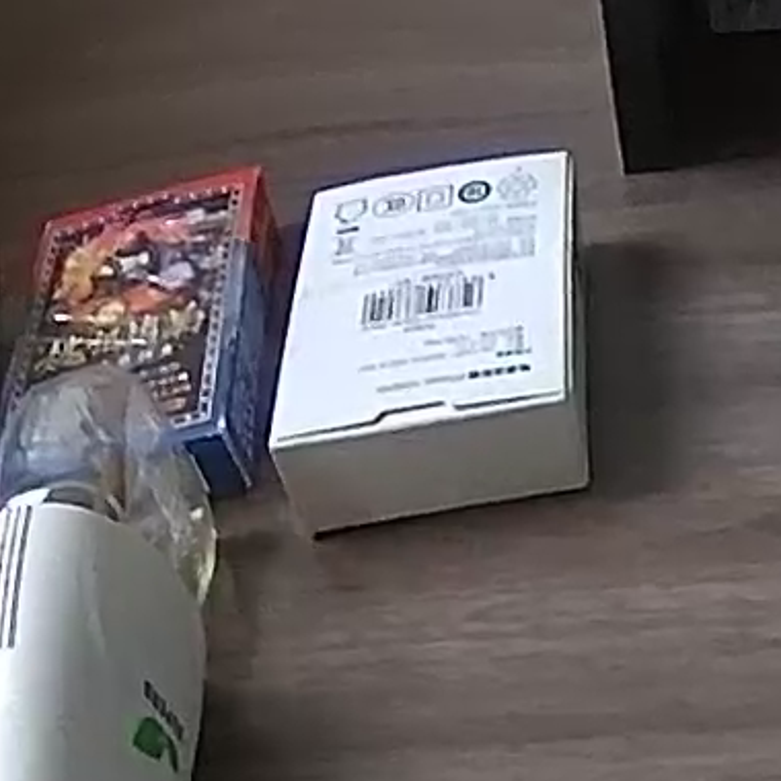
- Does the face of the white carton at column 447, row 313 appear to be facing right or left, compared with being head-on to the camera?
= Left.
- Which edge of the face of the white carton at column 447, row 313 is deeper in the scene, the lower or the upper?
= The upper edge.
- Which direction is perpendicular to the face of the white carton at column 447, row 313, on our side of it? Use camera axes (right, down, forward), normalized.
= (-0.25, -0.71, -0.66)
